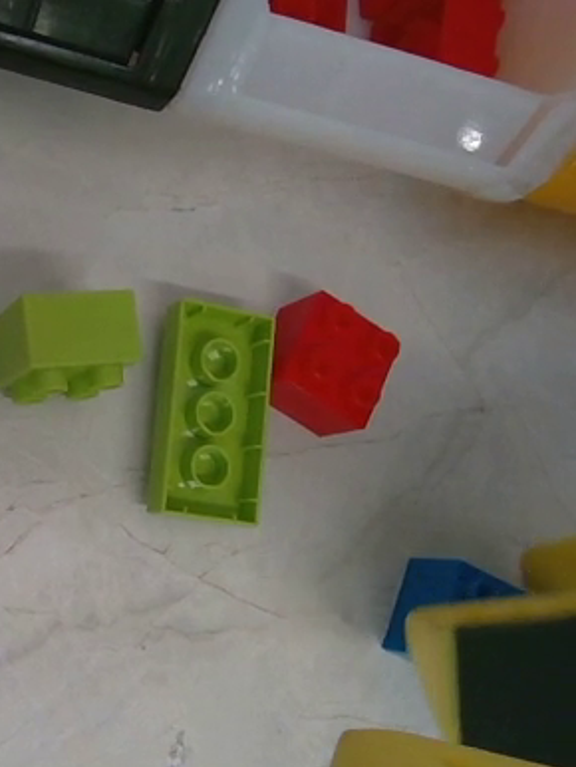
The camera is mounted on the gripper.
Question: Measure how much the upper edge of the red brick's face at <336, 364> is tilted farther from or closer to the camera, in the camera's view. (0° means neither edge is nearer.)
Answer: farther from the camera by 15 degrees

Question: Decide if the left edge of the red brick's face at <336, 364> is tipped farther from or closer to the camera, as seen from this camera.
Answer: closer to the camera

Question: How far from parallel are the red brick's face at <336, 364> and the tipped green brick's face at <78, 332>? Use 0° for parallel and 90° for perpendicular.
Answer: 5 degrees

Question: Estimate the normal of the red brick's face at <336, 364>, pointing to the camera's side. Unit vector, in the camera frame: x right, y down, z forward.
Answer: [0.54, -0.19, -0.82]

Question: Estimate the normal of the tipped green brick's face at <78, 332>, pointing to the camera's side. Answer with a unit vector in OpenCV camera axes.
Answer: [0.60, -0.21, -0.77]

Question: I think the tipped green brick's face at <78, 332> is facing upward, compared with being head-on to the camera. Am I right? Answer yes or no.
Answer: yes

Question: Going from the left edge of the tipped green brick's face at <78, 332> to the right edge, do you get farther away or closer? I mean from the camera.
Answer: farther away

